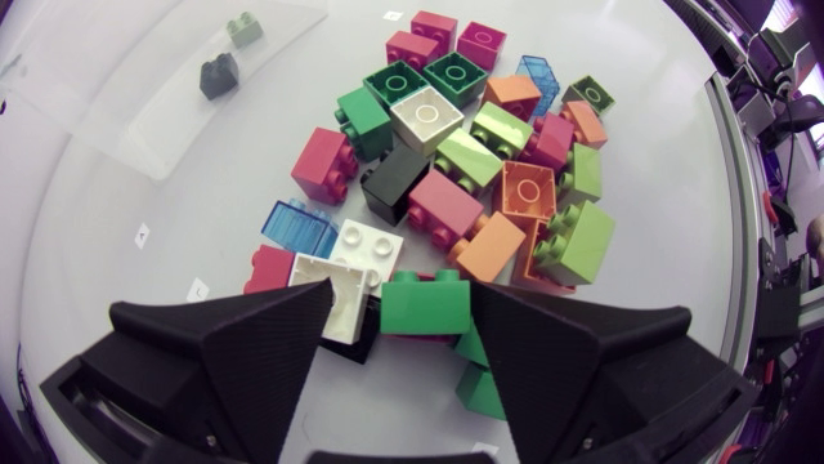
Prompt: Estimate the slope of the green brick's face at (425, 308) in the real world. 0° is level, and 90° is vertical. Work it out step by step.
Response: Normal (right, down, forward): x=-0.08, y=-0.24, z=-0.97
Up: x=0.01, y=-0.27, z=-0.96
Result: 6°.

